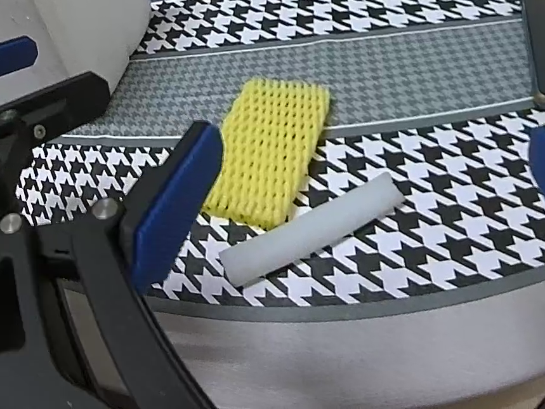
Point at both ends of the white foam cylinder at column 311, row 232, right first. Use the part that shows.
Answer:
column 396, row 185 and column 224, row 272
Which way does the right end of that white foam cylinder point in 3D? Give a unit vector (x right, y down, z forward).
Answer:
(0.89, -0.45, 0.02)
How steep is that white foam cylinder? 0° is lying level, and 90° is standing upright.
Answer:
0°
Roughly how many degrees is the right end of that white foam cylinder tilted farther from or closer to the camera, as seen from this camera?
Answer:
farther by 4°
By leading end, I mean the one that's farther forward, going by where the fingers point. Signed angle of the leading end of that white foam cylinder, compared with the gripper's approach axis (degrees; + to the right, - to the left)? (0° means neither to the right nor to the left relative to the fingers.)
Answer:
58
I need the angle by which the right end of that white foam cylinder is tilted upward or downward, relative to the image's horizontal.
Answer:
up by 27°
